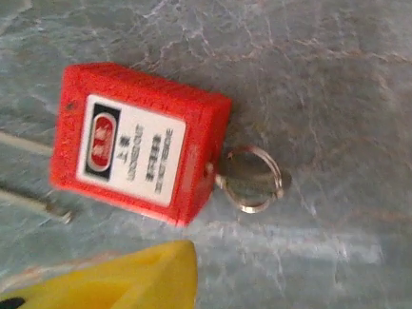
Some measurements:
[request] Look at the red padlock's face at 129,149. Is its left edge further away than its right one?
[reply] yep
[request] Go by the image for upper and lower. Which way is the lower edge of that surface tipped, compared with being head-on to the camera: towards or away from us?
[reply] away
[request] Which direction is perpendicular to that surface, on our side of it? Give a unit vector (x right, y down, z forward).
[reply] (-0.31, 0.28, -0.91)
